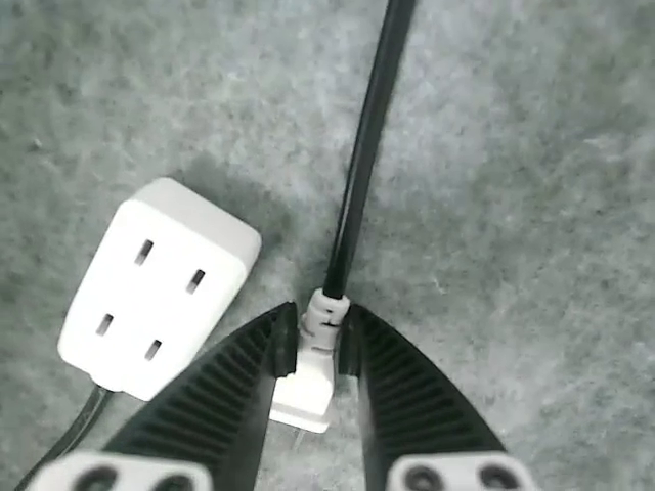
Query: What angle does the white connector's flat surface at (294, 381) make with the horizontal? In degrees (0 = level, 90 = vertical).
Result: 13°.
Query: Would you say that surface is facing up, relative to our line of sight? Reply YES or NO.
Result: NO
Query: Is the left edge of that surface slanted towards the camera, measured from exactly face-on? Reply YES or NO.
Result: NO
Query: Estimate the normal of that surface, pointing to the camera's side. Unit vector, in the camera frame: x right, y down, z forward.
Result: (-0.18, 0.21, -0.96)
